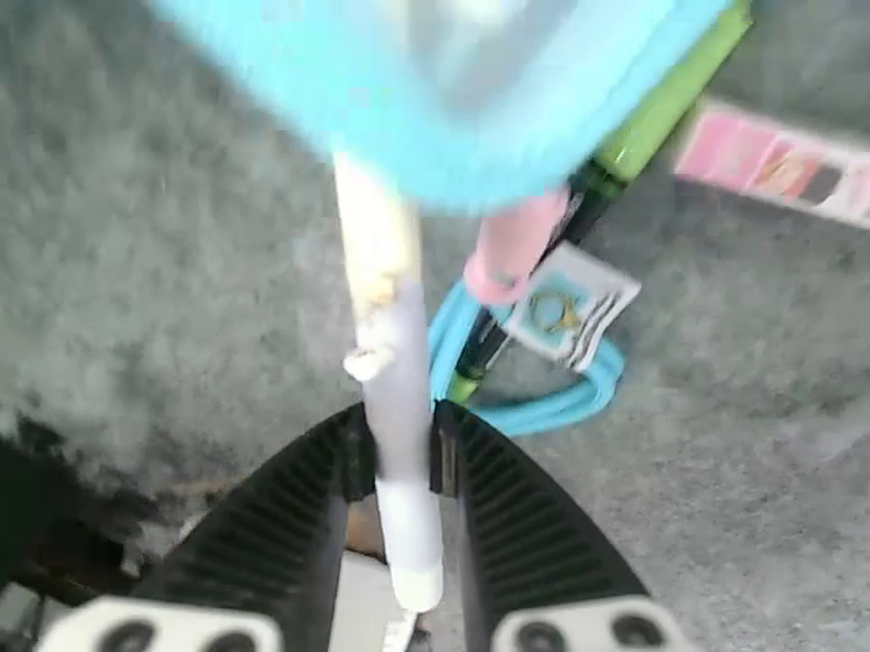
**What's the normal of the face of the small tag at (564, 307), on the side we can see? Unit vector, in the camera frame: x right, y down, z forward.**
[-0.01, 0.55, -0.83]

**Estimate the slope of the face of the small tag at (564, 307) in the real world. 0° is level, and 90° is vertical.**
3 degrees.

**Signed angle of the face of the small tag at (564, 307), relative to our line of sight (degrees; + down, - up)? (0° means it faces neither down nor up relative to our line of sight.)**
32

